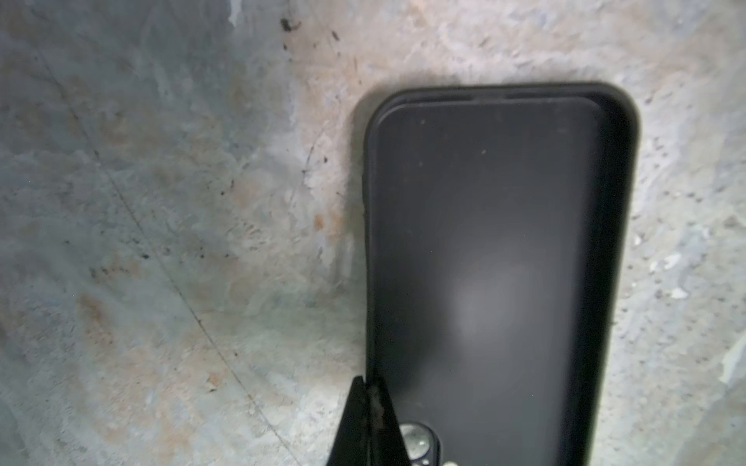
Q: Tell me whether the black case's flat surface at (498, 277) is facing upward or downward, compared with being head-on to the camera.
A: Down
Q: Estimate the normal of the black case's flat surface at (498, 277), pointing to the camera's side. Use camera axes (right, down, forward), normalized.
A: (-0.05, 0.27, -0.96)
